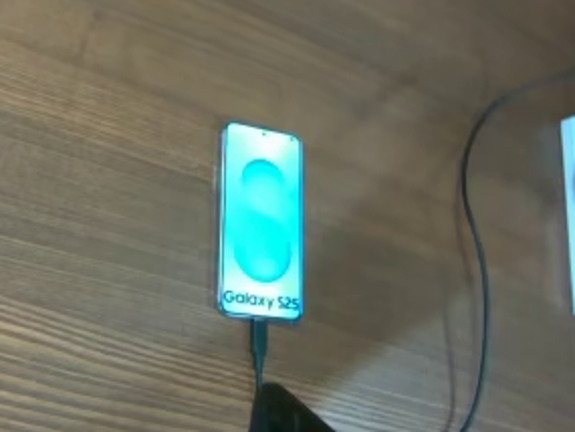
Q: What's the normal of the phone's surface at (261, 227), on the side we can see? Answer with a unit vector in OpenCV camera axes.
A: (0.54, -0.21, -0.81)
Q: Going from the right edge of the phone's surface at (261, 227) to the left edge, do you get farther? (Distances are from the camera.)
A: No.
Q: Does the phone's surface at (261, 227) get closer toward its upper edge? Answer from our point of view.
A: No.
